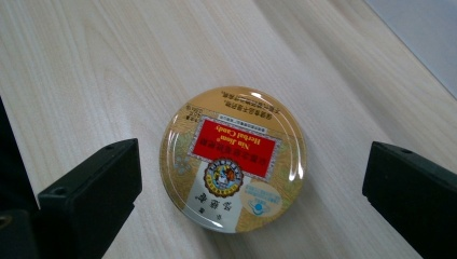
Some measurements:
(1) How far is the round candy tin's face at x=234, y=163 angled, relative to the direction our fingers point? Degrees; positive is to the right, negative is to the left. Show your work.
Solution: Normal (right, down, forward): (-0.05, -0.27, -0.96)
Fingers: (-0.01, -0.31, 0.95)
Result: -4
